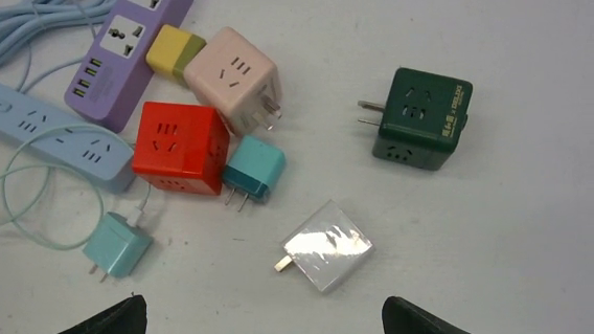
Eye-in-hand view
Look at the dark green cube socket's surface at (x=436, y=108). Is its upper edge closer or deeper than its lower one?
Deeper.
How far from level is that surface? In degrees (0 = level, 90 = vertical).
2°.
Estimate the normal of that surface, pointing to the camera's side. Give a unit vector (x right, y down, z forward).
x=-0.11, y=-0.32, z=-0.94
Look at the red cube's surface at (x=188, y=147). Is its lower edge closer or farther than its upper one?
Closer.
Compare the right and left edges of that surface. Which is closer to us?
Right.
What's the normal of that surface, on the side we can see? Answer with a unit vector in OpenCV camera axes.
x=-0.07, y=-0.32, z=-0.95
